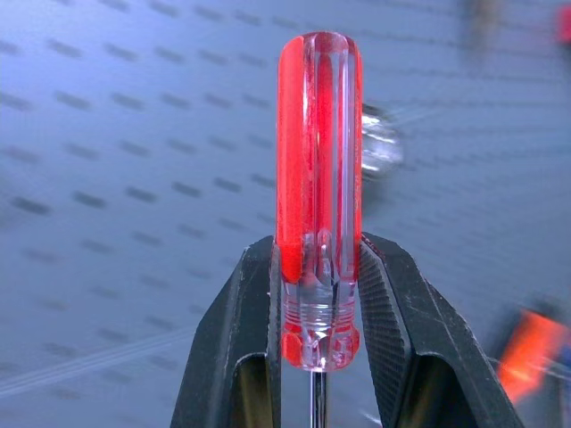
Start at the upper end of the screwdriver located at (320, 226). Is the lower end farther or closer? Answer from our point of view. Farther
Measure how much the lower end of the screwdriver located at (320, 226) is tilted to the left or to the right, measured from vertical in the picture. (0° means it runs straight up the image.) 1 degree to the left
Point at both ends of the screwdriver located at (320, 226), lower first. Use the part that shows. (316, 427) and (323, 31)
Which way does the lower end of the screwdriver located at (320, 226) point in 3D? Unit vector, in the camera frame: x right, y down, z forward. [0.00, 0.99, 0.11]
